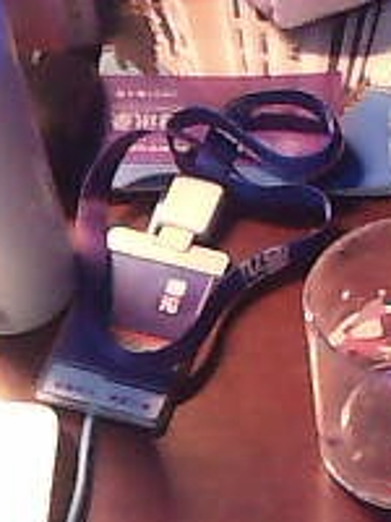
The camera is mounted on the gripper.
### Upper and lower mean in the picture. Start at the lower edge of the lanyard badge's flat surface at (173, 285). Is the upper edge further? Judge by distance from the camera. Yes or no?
yes

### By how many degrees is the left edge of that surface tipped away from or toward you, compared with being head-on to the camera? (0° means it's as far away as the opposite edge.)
away by 11°

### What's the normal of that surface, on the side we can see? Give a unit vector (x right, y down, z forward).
(-0.13, -0.66, -0.74)

